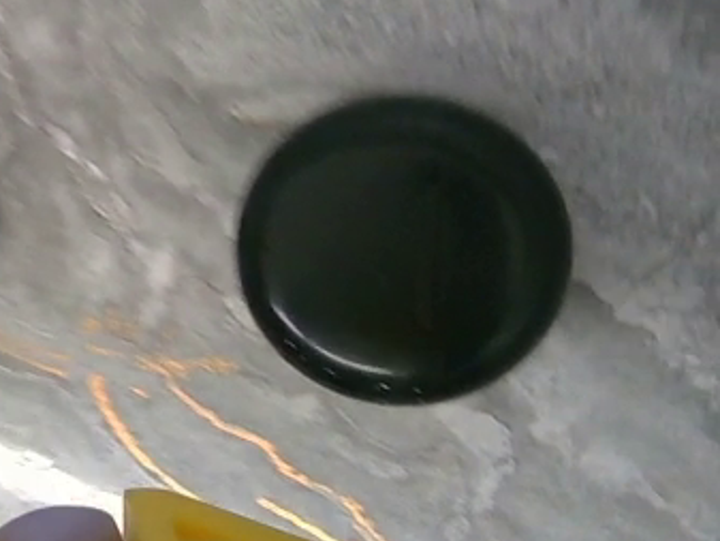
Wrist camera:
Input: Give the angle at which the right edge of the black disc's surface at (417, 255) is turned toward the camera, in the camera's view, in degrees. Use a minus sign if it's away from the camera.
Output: 3
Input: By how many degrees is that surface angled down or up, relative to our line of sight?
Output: Down by 6°
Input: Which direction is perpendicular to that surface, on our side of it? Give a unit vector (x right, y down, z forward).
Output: x=-0.11, y=0.12, z=-0.99
